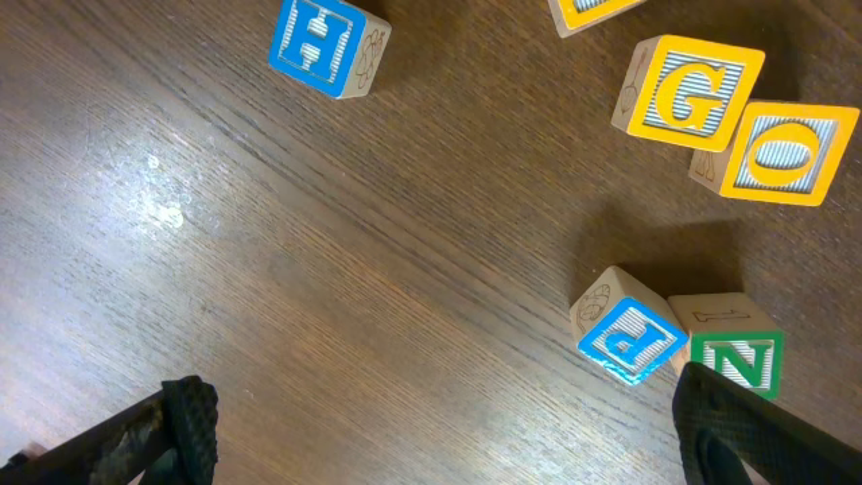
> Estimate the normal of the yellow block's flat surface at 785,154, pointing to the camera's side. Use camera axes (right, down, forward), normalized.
[-0.23, 0.32, -0.92]
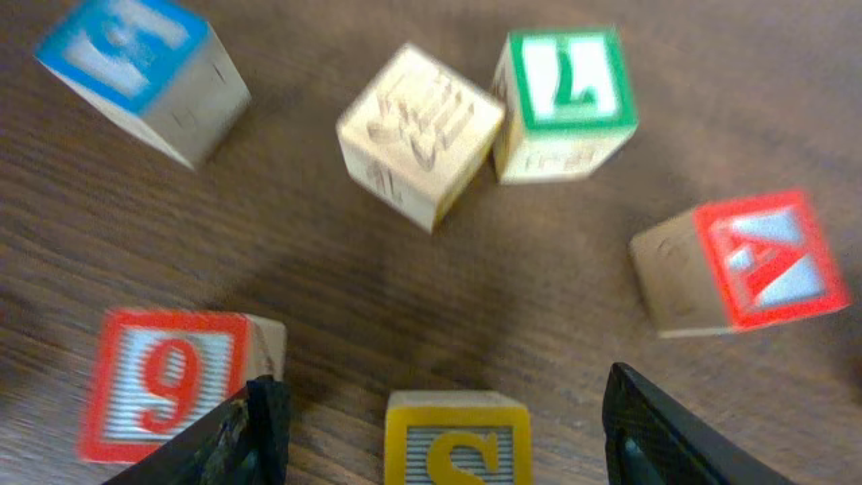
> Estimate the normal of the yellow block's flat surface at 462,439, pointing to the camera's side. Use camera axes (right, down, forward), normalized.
[0.03, -0.20, -0.98]
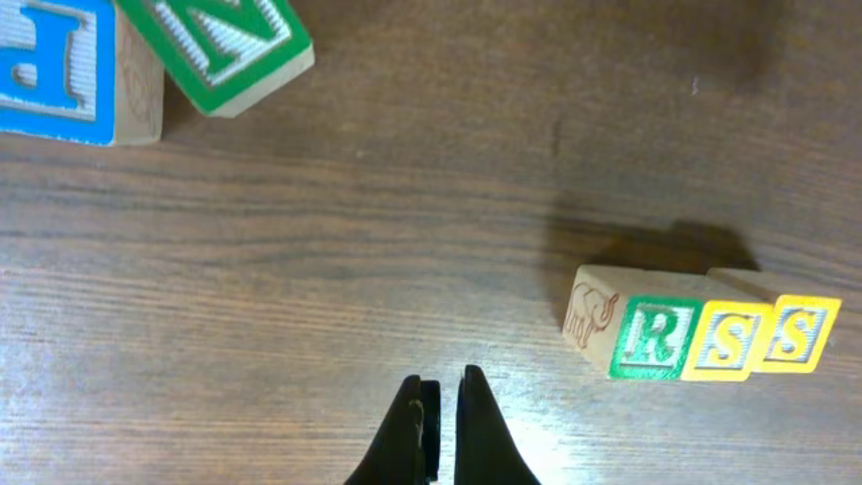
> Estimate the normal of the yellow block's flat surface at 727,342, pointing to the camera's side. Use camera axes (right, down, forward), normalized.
[0.22, 0.26, -0.94]
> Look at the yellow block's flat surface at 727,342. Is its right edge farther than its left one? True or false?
True.
